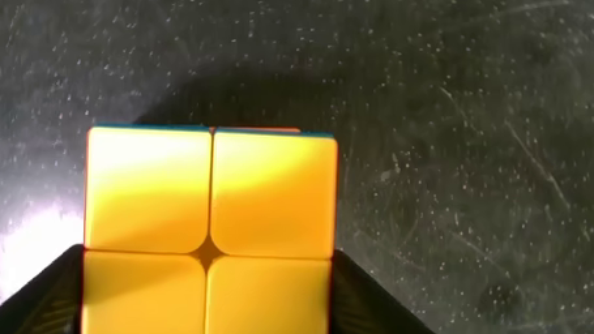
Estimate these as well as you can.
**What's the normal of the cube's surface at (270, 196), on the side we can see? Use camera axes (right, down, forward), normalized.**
[0.23, 0.04, -0.97]

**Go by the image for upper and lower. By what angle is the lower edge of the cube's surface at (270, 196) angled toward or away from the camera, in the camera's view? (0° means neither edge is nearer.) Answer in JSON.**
{"direction": "away", "degrees": 6}

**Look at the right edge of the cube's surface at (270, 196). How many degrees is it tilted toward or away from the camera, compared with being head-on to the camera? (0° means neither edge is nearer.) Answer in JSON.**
{"direction": "away", "degrees": 10}

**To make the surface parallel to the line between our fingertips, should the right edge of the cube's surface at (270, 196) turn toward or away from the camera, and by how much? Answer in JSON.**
{"turn": "toward", "degrees": 2}

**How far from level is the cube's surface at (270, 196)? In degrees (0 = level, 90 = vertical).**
2 degrees.

